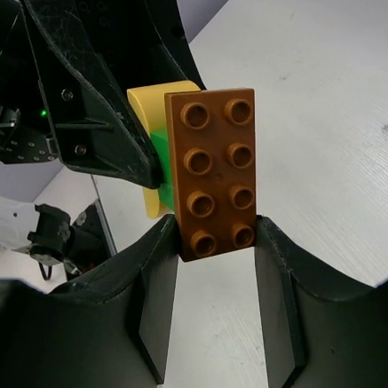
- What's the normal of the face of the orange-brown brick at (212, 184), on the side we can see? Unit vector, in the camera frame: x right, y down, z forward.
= [0.16, 0.18, -0.97]
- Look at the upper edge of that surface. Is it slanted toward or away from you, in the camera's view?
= Toward
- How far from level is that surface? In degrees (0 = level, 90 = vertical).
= 58°
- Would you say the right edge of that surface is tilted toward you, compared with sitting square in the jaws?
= No
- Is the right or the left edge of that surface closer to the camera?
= Left
